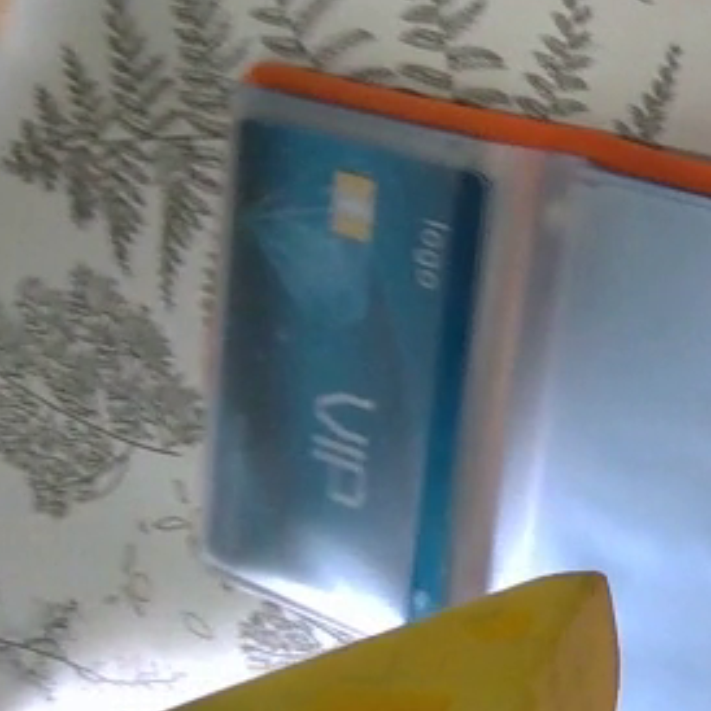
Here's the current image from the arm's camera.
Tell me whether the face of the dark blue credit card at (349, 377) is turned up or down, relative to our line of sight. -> down
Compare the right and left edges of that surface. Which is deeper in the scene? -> the left edge
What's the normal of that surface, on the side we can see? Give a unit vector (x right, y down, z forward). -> (-0.69, 0.20, -0.69)
